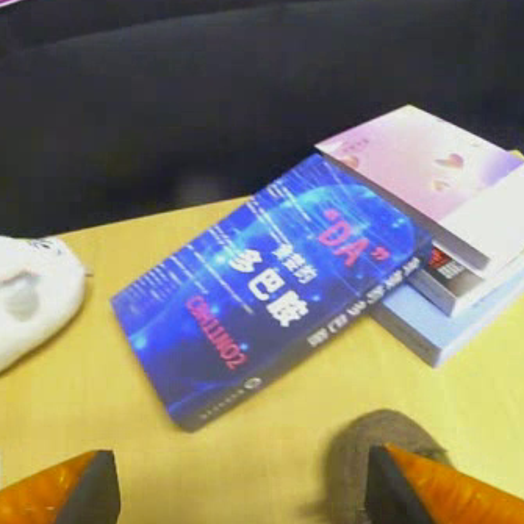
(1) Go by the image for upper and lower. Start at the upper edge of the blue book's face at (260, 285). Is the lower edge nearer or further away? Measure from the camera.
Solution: Nearer
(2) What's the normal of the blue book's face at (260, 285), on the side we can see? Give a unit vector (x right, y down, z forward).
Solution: [-0.33, -0.56, -0.76]
